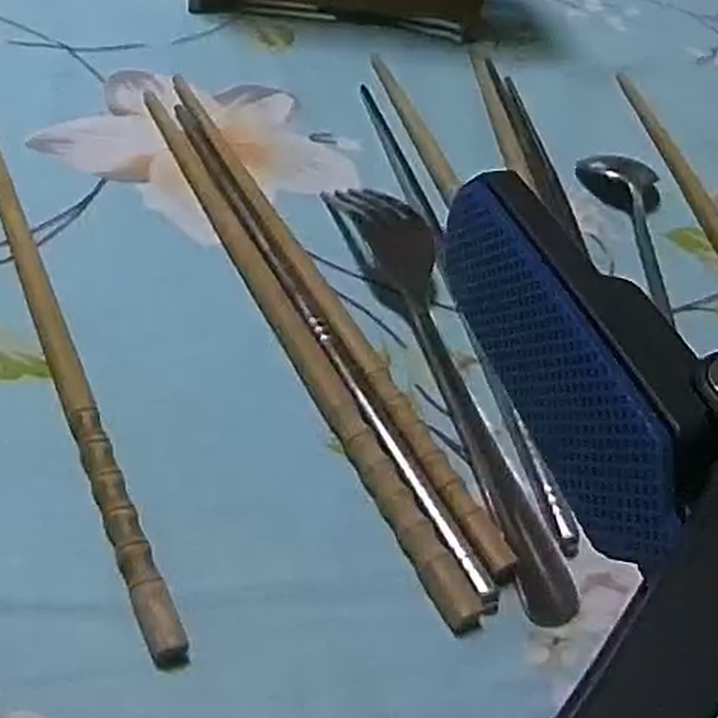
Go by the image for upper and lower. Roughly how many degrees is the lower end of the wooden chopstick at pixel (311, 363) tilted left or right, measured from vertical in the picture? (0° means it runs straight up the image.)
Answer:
31 degrees right
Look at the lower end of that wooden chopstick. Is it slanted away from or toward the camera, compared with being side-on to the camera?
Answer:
toward the camera
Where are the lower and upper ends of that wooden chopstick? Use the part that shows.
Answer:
(473, 627) and (145, 91)
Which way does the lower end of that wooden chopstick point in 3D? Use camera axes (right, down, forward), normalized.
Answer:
(0.47, 0.70, -0.54)
